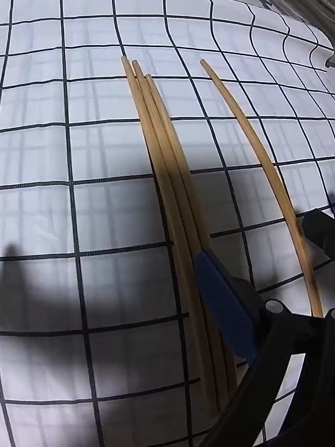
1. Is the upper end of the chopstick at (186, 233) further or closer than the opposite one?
further
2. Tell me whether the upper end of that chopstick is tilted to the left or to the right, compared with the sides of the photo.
to the left
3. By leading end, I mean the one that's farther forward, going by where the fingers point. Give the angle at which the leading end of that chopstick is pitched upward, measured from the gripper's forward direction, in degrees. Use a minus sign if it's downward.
51
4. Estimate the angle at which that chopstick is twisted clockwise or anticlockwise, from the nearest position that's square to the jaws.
11° anticlockwise
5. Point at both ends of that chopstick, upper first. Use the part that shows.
(130, 54) and (215, 414)
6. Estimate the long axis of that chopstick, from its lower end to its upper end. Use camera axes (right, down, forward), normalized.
x=-0.23, y=-0.95, z=0.19
